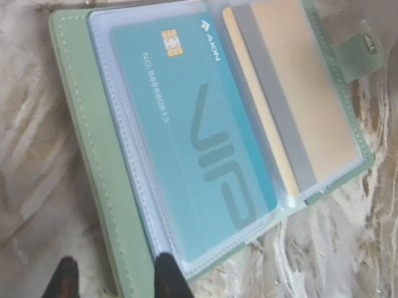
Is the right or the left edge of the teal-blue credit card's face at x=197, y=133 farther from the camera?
right
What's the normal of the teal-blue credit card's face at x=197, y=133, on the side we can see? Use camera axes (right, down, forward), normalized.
(0.59, -0.13, -0.80)
